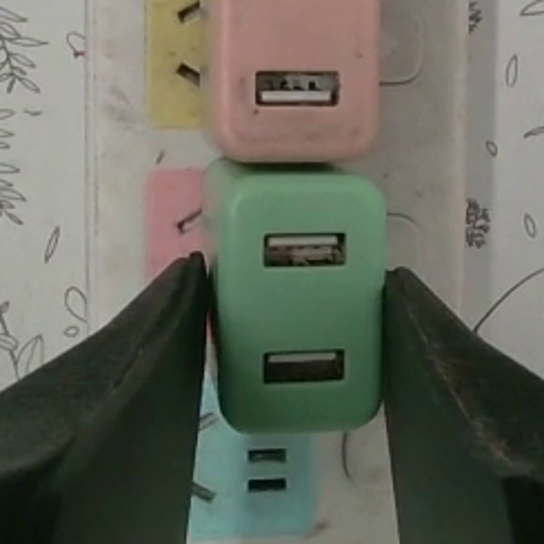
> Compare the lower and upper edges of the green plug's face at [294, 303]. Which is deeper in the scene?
lower
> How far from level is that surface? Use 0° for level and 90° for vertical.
2 degrees
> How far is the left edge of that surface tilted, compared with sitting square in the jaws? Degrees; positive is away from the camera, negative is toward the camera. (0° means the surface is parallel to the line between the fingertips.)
-6
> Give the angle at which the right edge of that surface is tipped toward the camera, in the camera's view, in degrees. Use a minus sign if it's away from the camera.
-5
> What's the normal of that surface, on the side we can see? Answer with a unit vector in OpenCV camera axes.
[0.07, 0.18, -0.98]
